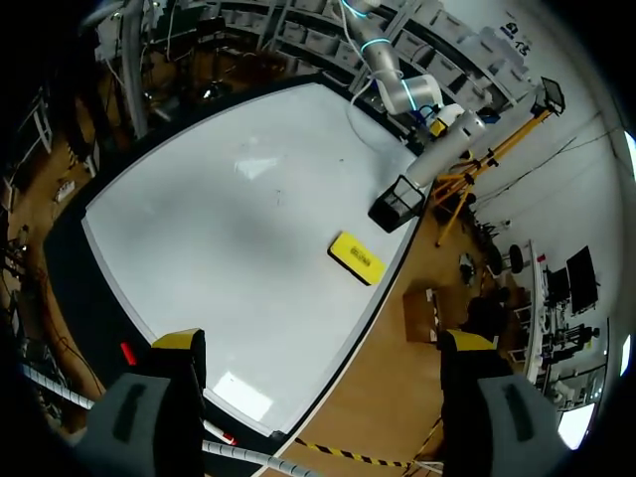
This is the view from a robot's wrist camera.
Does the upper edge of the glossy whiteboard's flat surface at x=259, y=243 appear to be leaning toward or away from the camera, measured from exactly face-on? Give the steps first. Normal (right, down, forward): x=0.34, y=-0.39, z=-0.86
Result: Away from the camera
